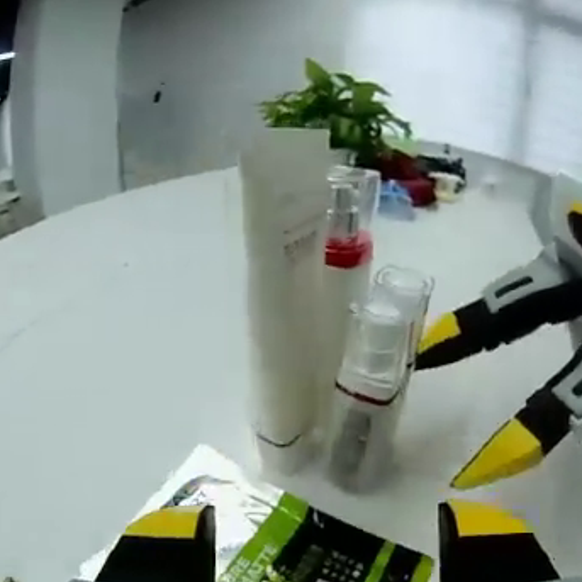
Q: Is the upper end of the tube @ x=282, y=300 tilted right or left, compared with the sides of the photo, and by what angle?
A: 0 degrees.
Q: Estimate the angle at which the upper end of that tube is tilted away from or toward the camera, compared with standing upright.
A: 1 degree away from the camera.
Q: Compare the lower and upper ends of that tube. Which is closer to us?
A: The upper end.
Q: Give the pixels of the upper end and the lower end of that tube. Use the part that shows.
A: x=284, y=129 and x=285, y=472
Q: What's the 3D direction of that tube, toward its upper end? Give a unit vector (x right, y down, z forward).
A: x=0.01, y=-0.89, z=-0.45
